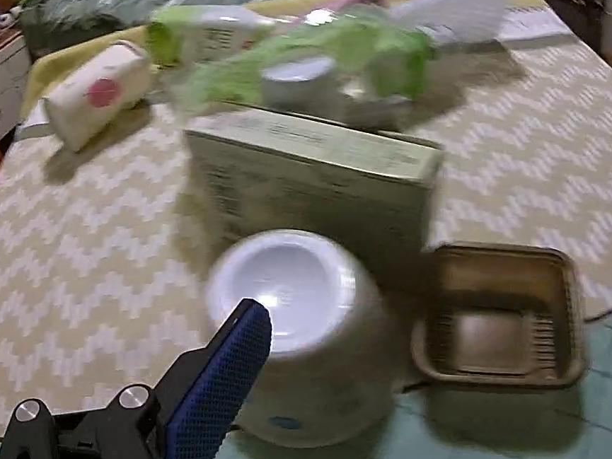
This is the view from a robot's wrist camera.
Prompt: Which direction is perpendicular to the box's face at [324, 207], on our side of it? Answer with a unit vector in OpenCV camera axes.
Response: (-0.41, 0.71, -0.57)

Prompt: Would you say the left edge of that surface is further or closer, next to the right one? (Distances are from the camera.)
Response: Further.

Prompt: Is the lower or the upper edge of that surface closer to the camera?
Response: The upper edge.

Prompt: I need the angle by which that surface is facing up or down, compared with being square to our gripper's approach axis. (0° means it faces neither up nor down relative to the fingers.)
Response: 26 degrees down.

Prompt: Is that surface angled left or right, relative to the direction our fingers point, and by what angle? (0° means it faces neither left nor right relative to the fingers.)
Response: 14 degrees left.

